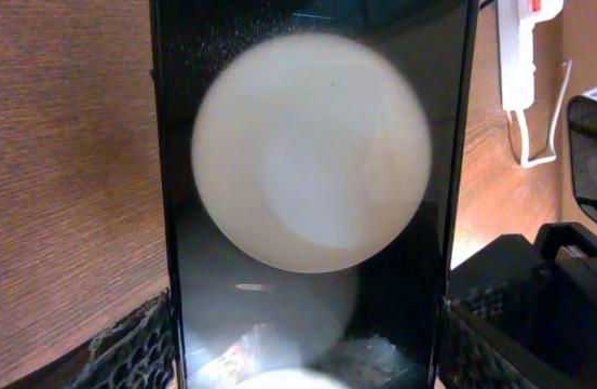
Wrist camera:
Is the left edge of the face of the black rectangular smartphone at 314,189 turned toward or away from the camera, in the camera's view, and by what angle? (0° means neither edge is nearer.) toward the camera by 5°
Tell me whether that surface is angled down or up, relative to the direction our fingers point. up
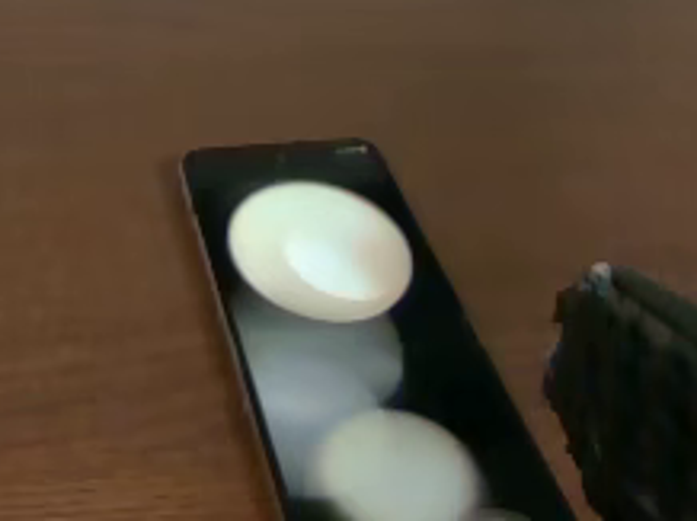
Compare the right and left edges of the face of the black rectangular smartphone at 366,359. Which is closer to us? the left edge
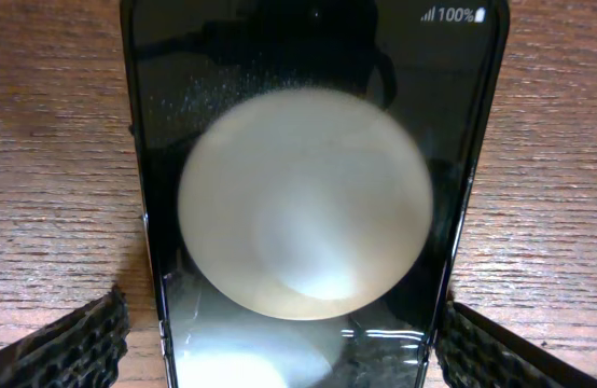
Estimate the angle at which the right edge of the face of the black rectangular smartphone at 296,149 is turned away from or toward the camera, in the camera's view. away from the camera by 2°
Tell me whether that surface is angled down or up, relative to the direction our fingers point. up
